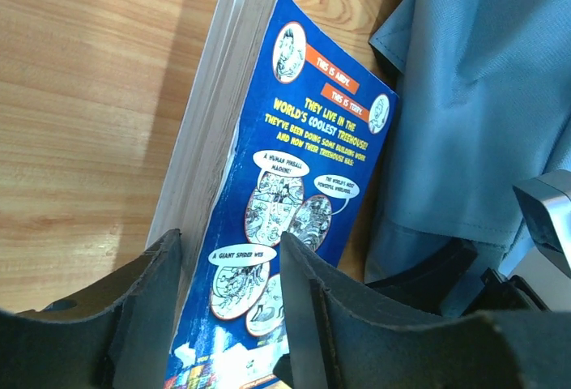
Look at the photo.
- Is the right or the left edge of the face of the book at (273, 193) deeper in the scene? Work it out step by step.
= Normal (right, down, forward): x=0.74, y=0.31, z=-0.60
Result: right
